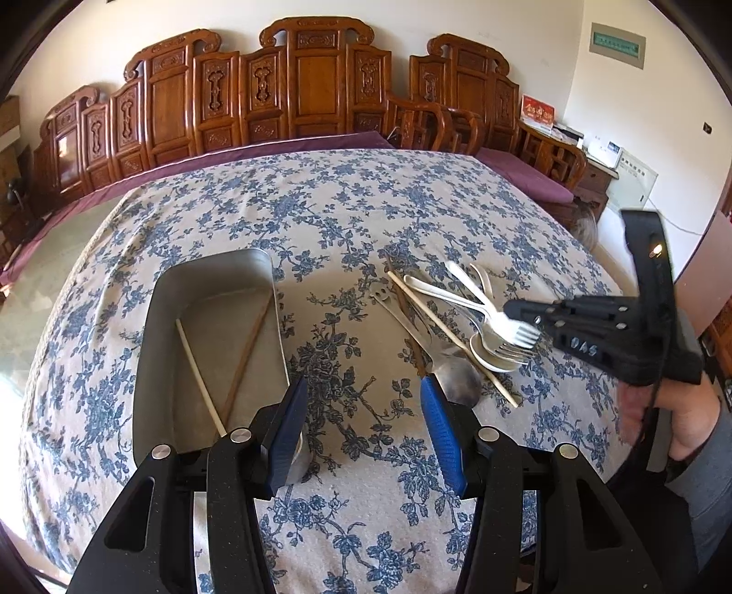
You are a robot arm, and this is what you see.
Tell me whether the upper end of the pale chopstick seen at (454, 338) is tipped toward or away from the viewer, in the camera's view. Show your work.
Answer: Ends: upper (387, 272); lower (518, 406)
Axis, lower to upper (right, down, forward): (-0.58, -0.64, 0.51)
Result: Away
